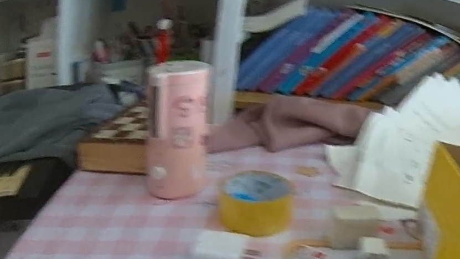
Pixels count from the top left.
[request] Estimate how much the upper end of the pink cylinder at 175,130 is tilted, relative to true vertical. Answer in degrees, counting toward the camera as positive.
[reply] -1
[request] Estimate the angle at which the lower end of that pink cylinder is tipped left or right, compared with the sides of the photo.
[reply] 2° left
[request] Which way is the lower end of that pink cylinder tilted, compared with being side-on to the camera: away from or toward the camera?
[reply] away
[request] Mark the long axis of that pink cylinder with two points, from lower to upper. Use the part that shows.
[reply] 175,199 and 181,61
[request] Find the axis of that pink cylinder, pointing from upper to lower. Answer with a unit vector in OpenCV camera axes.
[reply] x=-0.06, y=0.95, z=0.32
